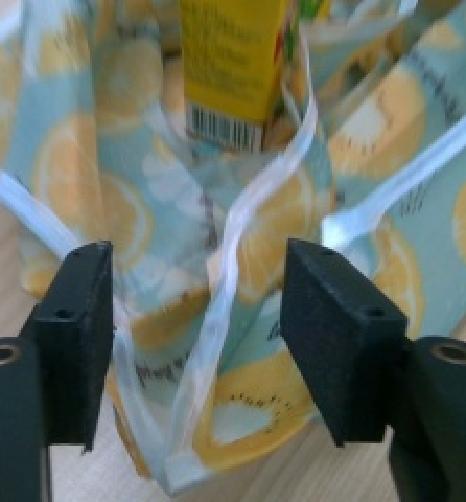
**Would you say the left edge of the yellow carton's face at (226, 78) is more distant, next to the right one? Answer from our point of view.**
yes

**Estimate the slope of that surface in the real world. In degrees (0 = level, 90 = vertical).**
89 degrees

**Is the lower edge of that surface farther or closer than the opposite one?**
farther

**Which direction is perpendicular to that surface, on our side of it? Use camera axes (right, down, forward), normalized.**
[-0.44, 0.76, -0.47]

